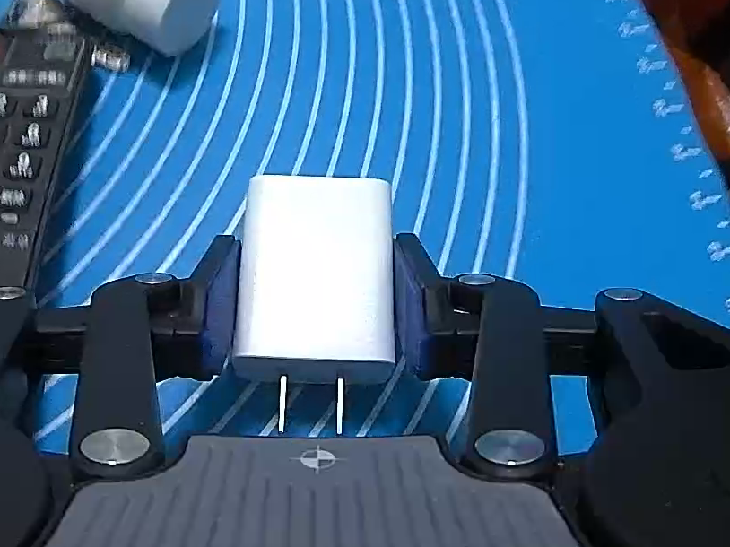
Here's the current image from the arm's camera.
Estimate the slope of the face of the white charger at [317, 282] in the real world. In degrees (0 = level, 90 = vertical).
4°.
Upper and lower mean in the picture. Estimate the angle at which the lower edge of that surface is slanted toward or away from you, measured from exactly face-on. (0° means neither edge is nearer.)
Toward me by 25°.
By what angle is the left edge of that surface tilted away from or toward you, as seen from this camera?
Toward me by 1°.
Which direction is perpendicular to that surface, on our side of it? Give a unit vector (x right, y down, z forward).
[0.07, -0.44, -0.90]
